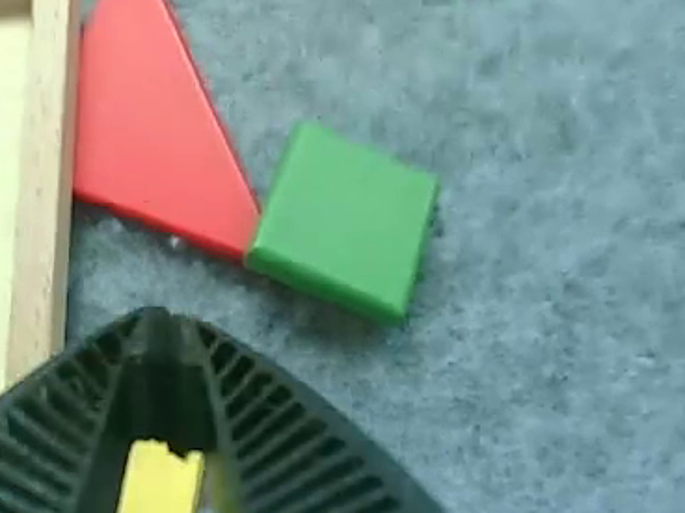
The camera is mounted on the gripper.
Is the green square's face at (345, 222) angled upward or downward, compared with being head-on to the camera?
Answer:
Up
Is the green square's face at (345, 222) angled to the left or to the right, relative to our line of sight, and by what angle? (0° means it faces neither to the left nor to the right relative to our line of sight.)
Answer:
17 degrees right
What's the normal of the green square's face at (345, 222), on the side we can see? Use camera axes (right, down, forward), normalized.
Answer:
(0.26, -0.34, -0.90)
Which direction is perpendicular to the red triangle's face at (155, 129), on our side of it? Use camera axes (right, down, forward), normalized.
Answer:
(0.04, -0.29, -0.96)
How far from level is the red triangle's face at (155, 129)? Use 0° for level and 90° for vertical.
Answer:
3 degrees
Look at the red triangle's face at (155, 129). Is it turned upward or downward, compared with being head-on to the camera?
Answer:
Up
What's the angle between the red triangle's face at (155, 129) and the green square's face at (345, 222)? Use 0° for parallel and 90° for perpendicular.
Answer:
14 degrees
